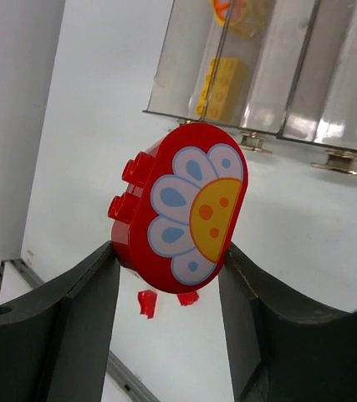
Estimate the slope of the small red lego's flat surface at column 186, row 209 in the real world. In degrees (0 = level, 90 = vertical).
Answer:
66 degrees.
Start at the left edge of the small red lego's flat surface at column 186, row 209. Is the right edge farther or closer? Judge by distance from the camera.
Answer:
Farther.
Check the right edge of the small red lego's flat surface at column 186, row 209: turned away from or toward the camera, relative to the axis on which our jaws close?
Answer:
Away from the camera.
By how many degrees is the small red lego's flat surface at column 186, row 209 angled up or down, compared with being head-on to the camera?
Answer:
Down by 3 degrees.
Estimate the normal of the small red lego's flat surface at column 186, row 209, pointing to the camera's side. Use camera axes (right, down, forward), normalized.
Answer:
[0.39, 0.02, -0.92]
